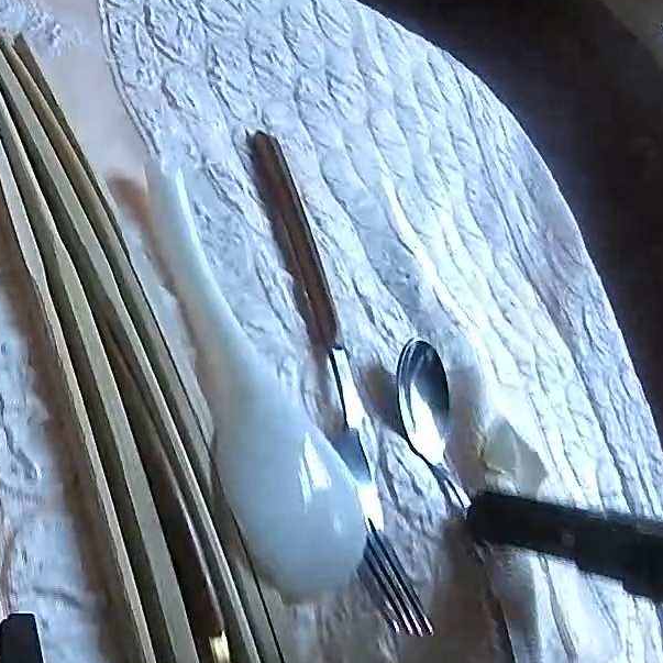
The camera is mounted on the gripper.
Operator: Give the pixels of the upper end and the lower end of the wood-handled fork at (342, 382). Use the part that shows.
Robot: (255, 130) and (392, 643)
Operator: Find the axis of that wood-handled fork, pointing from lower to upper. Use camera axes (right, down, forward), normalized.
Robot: (-0.24, -0.81, 0.53)
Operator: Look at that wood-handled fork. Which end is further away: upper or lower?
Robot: upper
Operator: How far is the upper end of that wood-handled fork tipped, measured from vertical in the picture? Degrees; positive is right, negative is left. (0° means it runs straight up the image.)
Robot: -15
